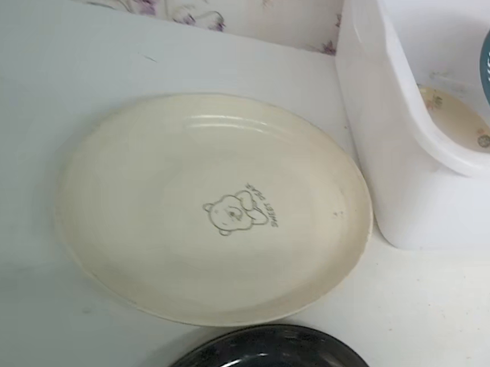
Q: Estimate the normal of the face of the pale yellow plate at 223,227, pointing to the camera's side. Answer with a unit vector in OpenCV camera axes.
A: (0.06, -0.62, -0.78)
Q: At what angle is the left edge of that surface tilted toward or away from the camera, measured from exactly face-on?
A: toward the camera by 1°
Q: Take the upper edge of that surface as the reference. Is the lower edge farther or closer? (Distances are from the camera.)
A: closer
